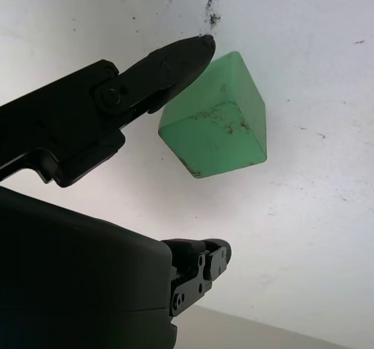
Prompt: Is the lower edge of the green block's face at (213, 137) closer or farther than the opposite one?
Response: farther

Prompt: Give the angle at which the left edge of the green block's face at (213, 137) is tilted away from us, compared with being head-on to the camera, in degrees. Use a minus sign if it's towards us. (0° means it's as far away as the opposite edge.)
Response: 8

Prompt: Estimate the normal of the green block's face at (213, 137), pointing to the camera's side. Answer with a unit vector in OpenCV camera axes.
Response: [-0.17, 0.77, -0.61]

